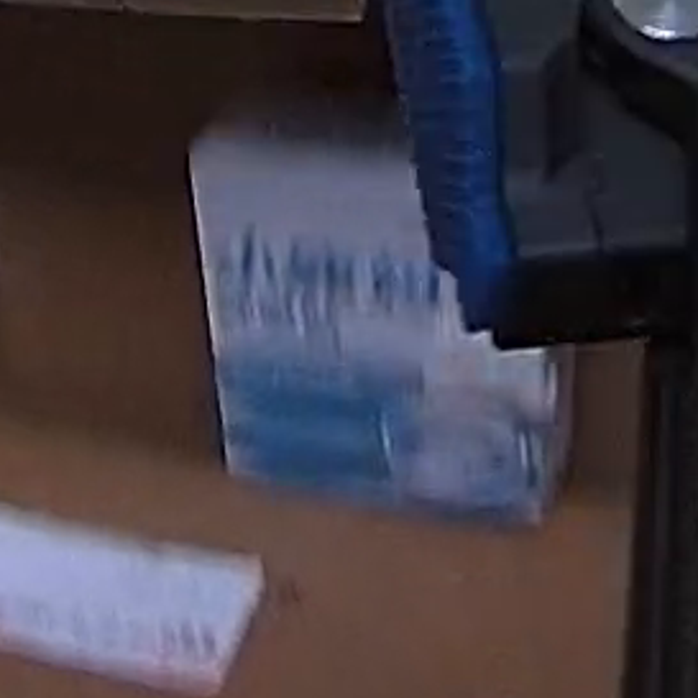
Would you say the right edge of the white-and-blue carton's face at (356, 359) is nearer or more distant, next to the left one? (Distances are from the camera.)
nearer
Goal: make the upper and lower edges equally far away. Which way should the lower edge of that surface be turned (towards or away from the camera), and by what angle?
turn it 39° towards the camera
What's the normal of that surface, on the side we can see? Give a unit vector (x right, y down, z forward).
(-0.33, 0.59, -0.74)
